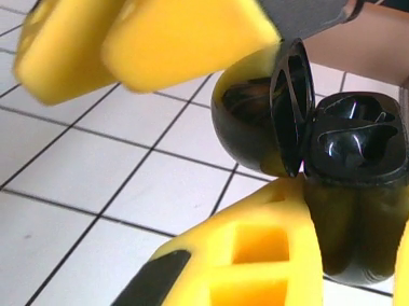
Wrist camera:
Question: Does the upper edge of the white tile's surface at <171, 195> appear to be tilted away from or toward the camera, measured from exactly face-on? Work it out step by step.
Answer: Normal (right, down, forward): [0.05, -0.72, -0.69]
Result: Away from the camera

